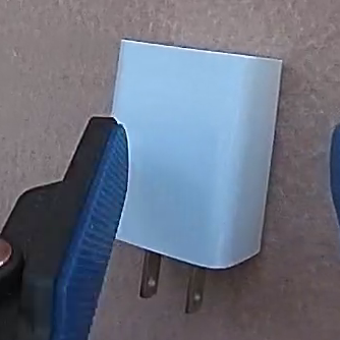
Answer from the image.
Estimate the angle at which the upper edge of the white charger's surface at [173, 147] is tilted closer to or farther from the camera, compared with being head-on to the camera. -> 4° closer to the camera
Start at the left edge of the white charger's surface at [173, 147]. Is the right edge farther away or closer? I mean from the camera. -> Closer
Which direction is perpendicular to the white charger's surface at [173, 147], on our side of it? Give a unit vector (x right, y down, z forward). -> [-0.50, 0.09, -0.86]
